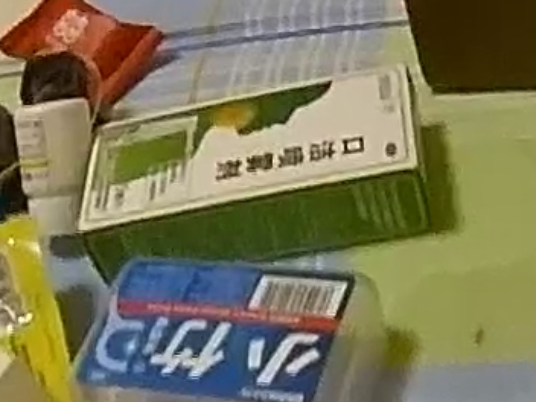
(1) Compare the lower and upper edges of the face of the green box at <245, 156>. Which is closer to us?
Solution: Lower
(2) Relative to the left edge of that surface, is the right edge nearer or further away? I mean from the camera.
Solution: Nearer
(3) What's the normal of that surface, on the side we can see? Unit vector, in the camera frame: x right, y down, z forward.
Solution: (-0.26, -0.70, -0.67)
